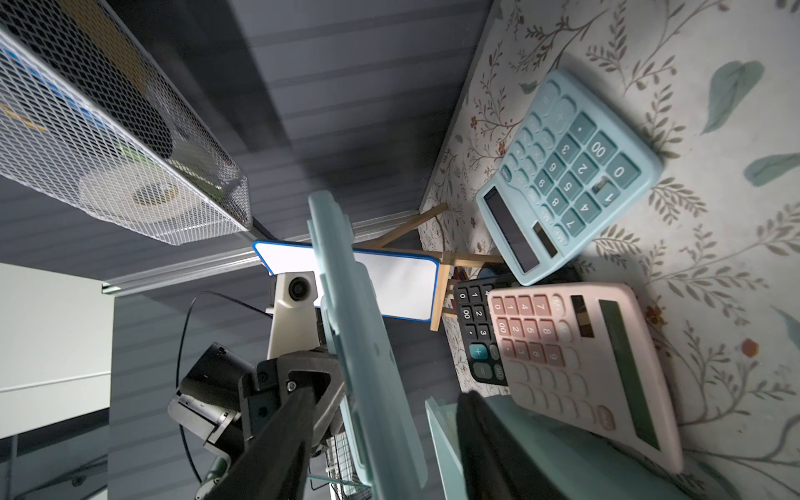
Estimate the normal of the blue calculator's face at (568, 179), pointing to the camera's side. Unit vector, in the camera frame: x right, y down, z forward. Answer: x=-0.95, y=0.16, z=-0.27
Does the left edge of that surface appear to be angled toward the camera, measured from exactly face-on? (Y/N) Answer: N
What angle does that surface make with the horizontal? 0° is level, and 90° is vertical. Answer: 8°
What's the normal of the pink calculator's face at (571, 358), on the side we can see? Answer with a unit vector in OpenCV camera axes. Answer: x=-0.87, y=0.17, z=-0.47
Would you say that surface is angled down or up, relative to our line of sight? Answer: Down
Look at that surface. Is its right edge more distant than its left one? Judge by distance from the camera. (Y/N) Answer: N
